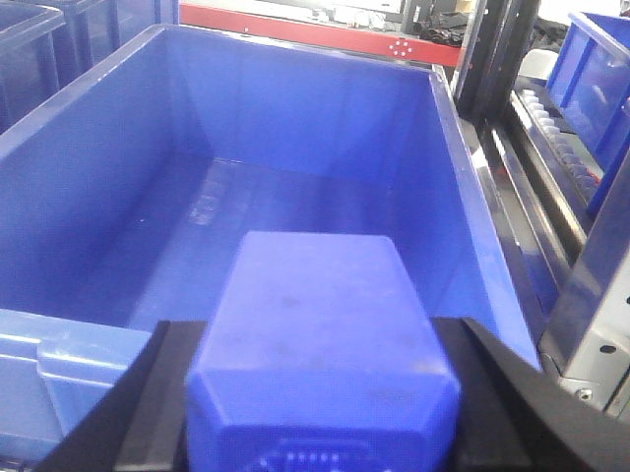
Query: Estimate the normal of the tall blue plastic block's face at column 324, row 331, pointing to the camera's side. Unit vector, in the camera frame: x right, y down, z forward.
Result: (0.04, -0.92, -0.40)
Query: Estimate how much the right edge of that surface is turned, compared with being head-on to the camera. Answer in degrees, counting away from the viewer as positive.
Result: 5
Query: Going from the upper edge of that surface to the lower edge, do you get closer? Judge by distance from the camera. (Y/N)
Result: Y
